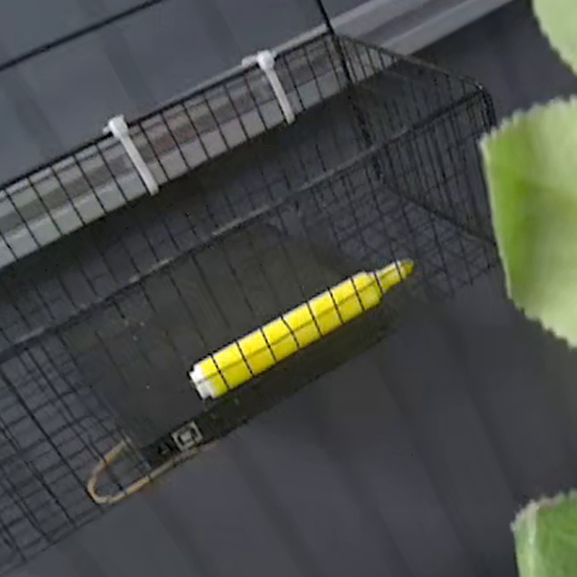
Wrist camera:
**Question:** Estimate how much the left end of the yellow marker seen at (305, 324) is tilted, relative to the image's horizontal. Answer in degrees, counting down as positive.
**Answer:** 30

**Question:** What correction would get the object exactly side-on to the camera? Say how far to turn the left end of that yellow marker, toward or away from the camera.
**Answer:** Turn it away from the camera by 15 degrees.

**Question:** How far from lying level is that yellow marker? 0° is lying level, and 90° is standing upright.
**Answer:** 2 degrees.

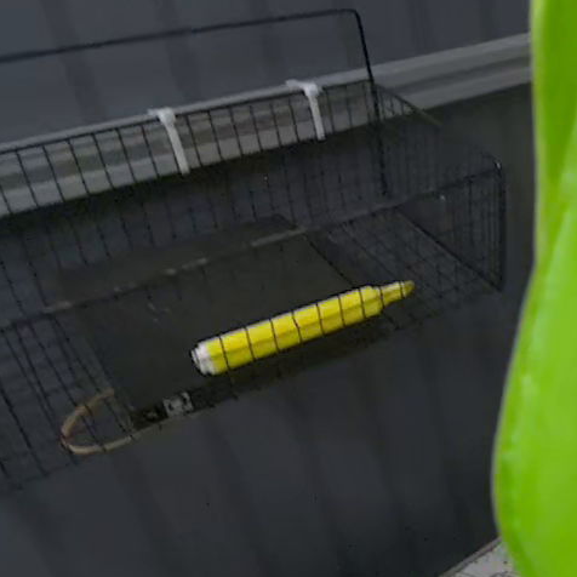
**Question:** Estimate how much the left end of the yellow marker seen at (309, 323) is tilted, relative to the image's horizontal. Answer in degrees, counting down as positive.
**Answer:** 20

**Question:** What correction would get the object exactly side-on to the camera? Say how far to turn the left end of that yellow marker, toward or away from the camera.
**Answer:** Turn it away from the camera by 17 degrees.

